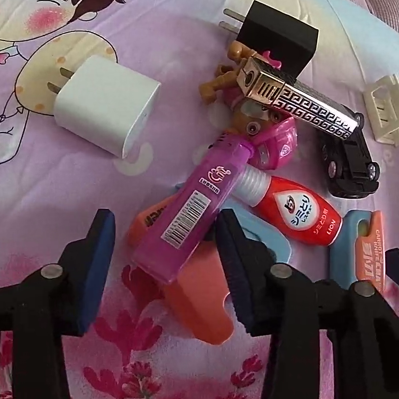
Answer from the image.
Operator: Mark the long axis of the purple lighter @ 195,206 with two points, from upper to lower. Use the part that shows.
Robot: 241,137 and 147,273
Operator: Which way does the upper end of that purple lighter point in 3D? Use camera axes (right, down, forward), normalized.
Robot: [0.53, -0.77, 0.35]
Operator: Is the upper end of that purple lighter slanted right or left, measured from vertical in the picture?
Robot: right
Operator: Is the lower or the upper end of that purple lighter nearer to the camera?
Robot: lower
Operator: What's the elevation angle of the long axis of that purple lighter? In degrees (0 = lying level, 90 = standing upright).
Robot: 1 degree
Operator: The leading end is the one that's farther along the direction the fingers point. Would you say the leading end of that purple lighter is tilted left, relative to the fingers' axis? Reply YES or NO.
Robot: NO
